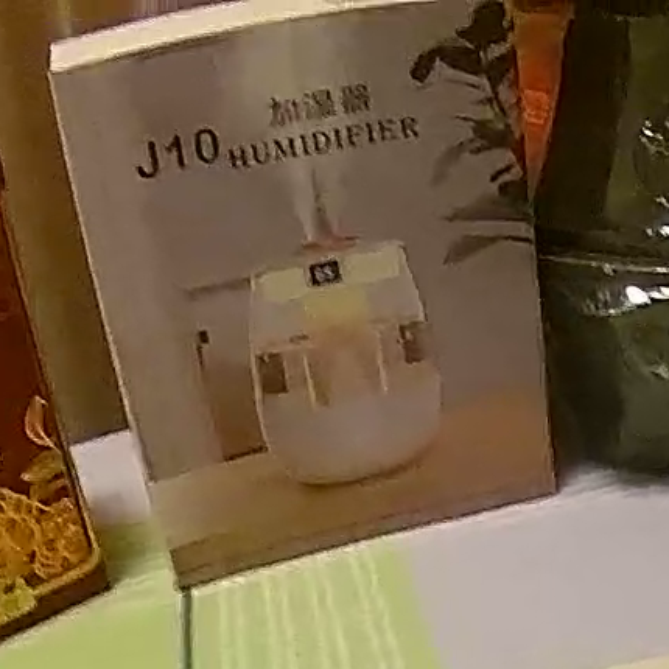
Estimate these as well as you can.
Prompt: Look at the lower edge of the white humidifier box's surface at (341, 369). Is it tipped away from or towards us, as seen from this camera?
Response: Away.

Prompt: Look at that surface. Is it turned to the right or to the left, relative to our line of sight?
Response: Right.

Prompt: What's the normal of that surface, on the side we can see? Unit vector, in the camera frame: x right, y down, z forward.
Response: [0.20, 0.23, -0.95]

